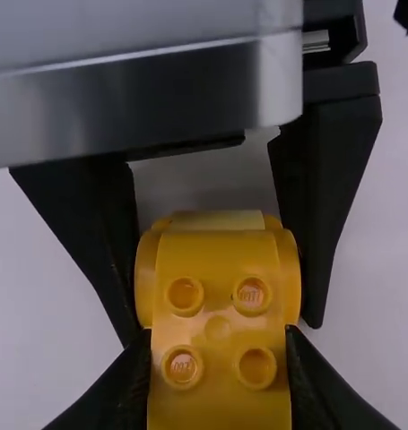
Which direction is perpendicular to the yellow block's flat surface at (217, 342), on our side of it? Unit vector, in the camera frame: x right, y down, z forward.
(-0.06, -0.37, -0.93)
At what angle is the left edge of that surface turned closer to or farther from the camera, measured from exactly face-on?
1 degree farther from the camera.
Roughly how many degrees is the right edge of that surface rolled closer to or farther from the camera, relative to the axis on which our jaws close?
1 degree closer to the camera.
